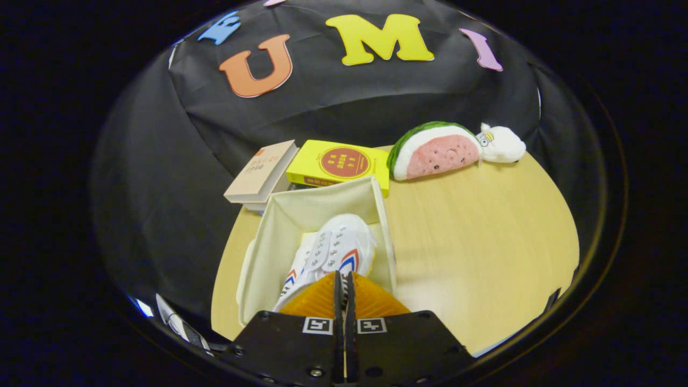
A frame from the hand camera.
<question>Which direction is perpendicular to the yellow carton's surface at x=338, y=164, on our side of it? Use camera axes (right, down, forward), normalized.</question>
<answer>(0.06, -0.62, -0.79)</answer>
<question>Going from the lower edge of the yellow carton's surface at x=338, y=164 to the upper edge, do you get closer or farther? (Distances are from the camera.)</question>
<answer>farther</answer>
